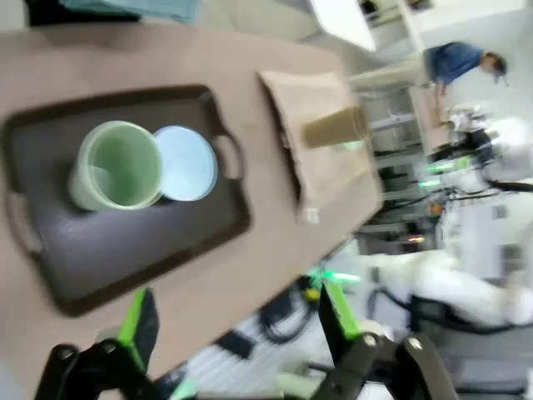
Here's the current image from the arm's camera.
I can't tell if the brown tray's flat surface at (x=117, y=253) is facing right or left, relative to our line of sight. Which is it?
right
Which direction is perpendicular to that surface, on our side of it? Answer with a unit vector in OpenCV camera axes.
(0.72, -0.10, -0.69)
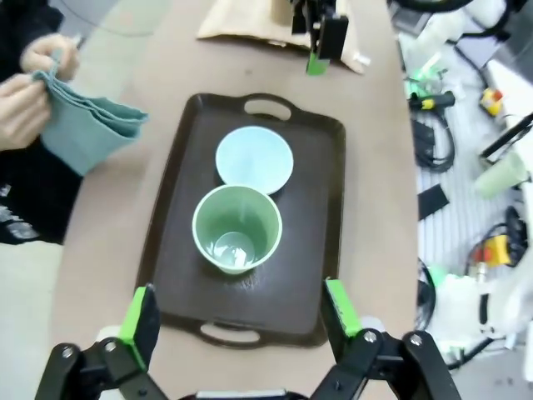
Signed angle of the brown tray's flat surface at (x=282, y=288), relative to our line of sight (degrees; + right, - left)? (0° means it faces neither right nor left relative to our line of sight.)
11
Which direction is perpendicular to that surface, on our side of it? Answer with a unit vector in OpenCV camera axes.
(0.14, -0.34, -0.93)
